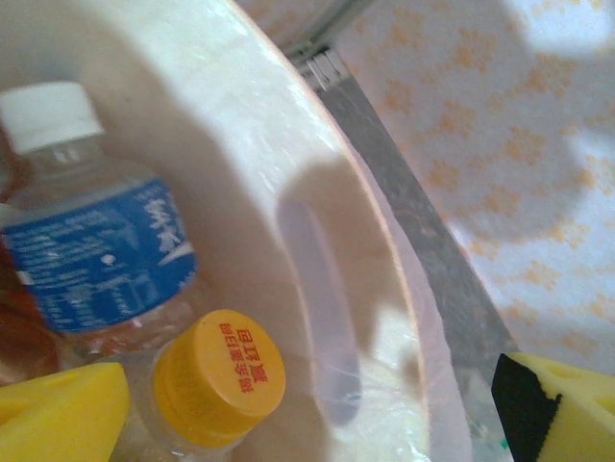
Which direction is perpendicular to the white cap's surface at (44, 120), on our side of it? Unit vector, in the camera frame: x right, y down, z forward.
[0.42, 0.36, -0.83]

